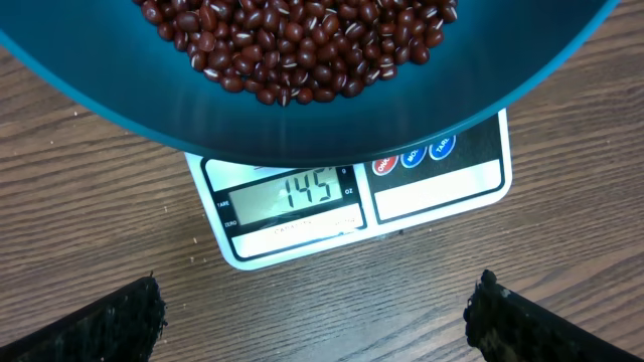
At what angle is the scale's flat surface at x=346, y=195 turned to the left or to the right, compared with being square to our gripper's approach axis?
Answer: Right by 5 degrees.
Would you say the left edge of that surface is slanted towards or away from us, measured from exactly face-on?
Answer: Towards.
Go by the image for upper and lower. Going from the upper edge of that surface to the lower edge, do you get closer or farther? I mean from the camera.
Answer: Farther.
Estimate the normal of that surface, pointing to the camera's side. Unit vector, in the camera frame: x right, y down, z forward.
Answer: x=0.08, y=0.24, z=-0.97
